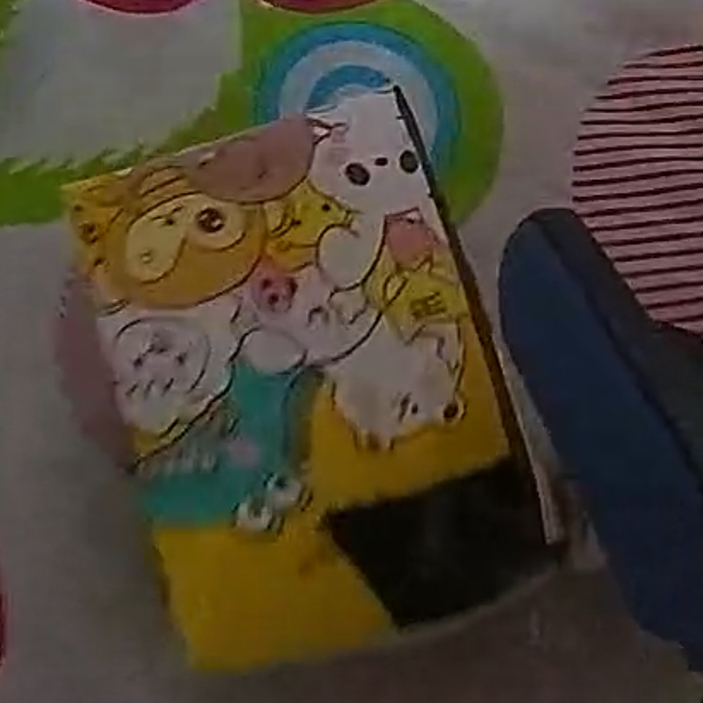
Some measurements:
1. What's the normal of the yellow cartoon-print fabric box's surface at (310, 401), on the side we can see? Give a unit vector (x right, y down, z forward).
x=0.07, y=-0.23, z=-0.97
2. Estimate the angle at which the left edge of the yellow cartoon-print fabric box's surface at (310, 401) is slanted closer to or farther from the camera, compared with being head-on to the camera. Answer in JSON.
{"direction": "closer", "degrees": 2}
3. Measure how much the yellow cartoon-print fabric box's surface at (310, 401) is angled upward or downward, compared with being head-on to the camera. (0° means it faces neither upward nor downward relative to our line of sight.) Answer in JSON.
{"direction": "up", "degrees": 10}
